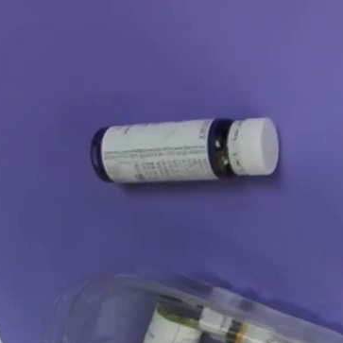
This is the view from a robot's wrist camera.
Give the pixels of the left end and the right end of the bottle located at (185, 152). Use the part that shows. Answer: (91, 160) and (278, 144)
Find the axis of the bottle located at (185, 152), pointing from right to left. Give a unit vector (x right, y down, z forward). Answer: (-0.89, 0.08, 0.45)
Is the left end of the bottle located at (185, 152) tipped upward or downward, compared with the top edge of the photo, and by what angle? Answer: Down by 5°.
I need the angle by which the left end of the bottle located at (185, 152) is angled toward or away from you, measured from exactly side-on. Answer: Away by 26°.
